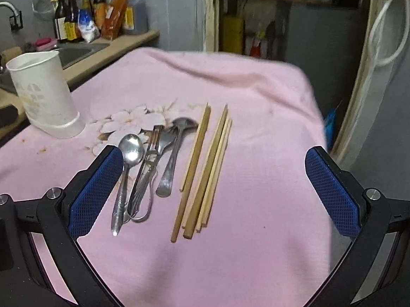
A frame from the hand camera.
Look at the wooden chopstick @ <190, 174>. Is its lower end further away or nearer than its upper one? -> Nearer
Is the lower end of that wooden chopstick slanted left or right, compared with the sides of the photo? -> Left
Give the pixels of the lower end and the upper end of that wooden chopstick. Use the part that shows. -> <173, 242> and <208, 104>
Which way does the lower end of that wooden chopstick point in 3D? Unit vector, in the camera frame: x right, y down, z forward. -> [-0.15, 0.70, -0.70]
